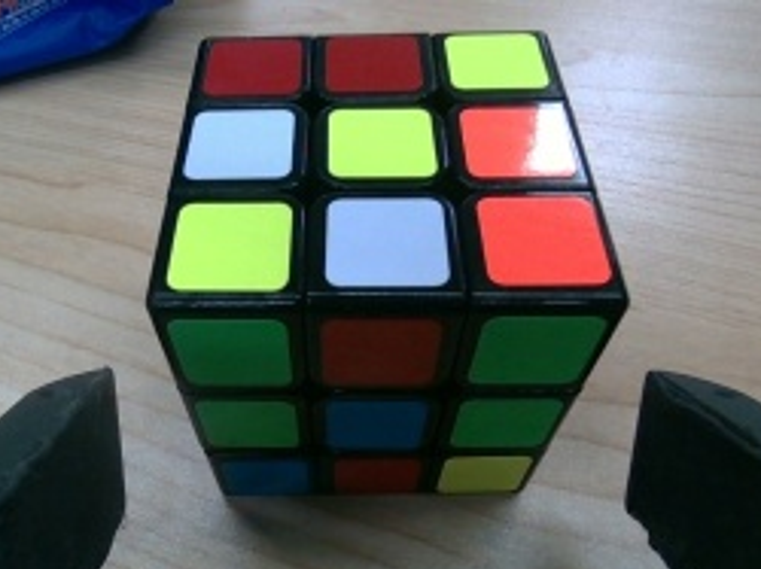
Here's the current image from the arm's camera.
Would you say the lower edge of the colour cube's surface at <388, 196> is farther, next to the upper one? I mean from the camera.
No.
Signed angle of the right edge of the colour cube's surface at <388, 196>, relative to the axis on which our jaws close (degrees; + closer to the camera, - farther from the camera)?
2
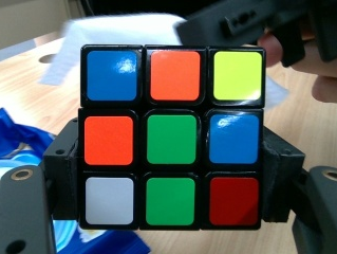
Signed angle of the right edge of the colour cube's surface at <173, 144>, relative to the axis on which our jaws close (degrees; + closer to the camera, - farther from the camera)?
1
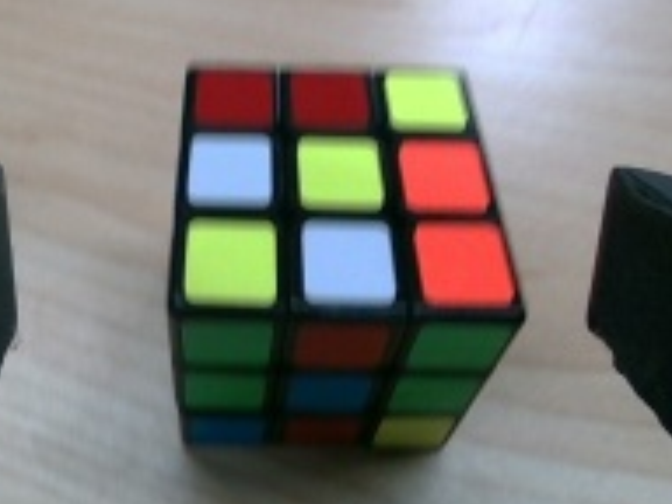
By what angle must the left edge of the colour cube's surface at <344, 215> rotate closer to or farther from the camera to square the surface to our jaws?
Turn it 1 degree farther from the camera.
